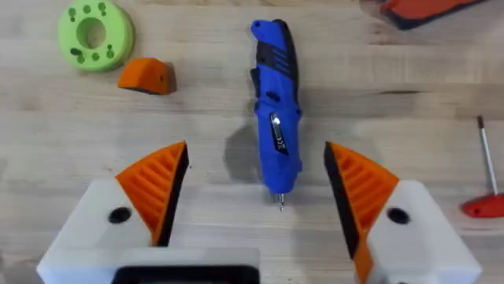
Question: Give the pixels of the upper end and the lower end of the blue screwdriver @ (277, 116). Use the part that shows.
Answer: (274, 18) and (280, 210)

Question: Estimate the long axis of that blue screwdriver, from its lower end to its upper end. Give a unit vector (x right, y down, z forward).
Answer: x=-0.03, y=-1.00, z=-0.05

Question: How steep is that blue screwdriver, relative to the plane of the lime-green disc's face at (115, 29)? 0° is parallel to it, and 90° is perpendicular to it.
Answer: 2°.

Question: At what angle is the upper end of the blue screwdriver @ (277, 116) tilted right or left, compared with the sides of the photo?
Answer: Left by 2°.

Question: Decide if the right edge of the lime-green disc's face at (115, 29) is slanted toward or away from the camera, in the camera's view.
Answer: Toward the camera.

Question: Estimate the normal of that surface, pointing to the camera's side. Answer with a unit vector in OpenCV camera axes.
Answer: x=-0.07, y=0.09, z=-0.99

